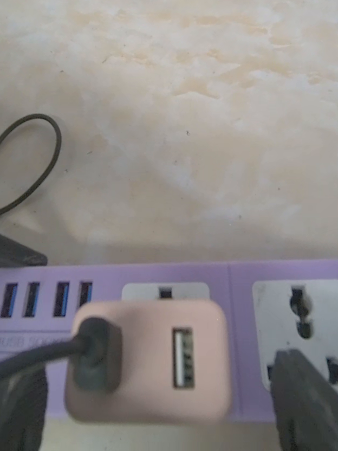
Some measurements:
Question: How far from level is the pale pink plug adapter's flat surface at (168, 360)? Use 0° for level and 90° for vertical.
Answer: 7 deg.

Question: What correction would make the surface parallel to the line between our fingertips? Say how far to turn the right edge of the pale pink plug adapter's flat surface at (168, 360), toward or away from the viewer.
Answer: Turn it 1 deg away from the viewer.

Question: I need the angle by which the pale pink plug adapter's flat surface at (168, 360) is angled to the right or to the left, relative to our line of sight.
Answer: 1 deg to the right.

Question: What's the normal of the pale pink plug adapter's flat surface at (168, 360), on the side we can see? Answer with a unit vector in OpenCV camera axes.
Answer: [0.02, -0.23, -0.97]

